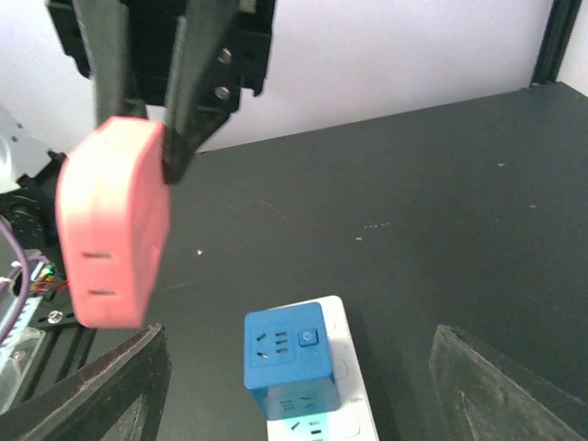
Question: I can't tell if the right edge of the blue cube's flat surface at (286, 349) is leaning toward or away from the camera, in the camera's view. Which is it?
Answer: Toward the camera

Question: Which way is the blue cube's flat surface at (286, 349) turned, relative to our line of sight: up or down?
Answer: Up

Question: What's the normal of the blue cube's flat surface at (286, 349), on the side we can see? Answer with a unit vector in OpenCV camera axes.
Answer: x=-0.17, y=-0.73, z=-0.67

